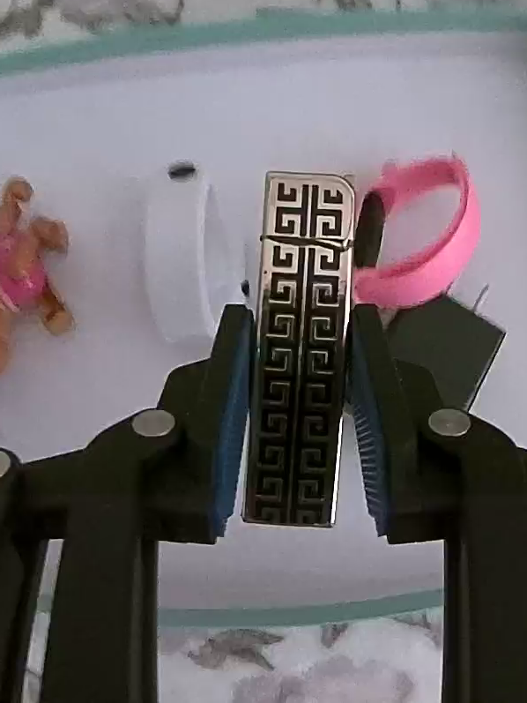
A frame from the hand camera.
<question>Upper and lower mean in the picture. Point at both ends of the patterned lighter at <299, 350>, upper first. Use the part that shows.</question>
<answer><313, 172> and <284, 526></answer>
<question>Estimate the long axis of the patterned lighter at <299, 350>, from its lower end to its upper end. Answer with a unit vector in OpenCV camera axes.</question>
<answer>x=0.09, y=-0.99, z=-0.07</answer>
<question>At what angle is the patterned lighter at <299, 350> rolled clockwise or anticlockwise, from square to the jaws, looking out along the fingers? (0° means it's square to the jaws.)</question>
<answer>5° clockwise</answer>
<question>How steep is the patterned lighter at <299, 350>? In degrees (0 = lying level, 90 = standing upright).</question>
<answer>9°</answer>
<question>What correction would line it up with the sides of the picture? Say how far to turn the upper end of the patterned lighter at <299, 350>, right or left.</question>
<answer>turn it 5° left</answer>
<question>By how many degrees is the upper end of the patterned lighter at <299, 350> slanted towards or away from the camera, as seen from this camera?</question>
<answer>4° towards the camera</answer>
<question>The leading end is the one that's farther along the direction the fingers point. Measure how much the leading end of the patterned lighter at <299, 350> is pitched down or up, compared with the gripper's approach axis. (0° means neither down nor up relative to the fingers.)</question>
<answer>61° up</answer>
